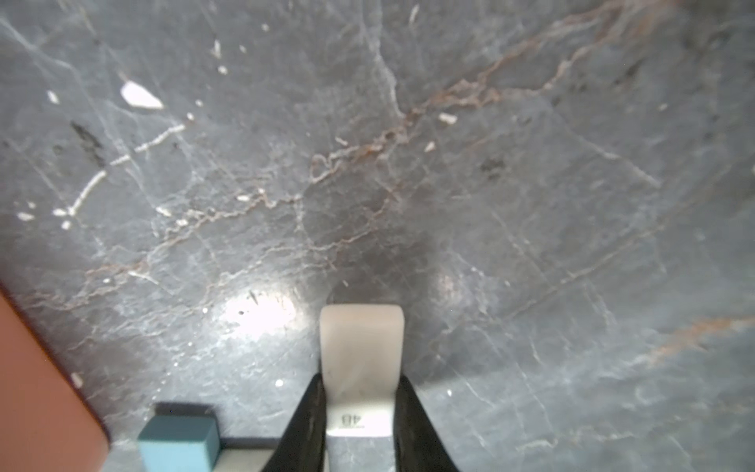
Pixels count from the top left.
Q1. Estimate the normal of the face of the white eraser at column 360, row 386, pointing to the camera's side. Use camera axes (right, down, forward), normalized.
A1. [0.04, 0.21, -0.98]

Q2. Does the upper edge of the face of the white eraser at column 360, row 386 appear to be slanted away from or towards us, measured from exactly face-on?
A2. towards

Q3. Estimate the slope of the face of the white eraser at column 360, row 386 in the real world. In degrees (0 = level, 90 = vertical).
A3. 10°

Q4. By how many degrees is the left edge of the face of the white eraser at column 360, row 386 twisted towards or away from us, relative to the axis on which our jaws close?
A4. 0°

